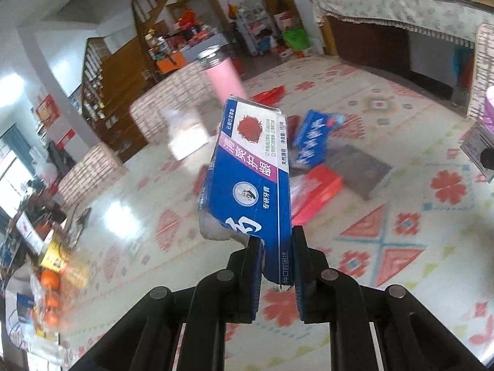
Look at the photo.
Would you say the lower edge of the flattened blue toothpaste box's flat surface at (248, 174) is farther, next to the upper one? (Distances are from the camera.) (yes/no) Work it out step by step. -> Normal (right, down, forward): (0.27, -0.52, -0.81)
Result: No
